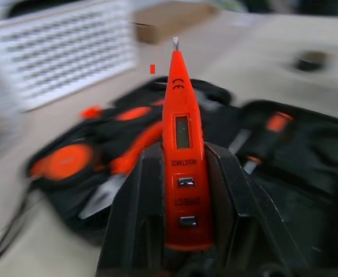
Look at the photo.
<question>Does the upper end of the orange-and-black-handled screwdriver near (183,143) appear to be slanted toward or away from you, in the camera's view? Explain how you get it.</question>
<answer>Ends: upper (175,37); lower (191,250)
Axis, lower to upper (right, down, forward): [-0.03, -0.85, 0.52]
Result: Away from me</answer>
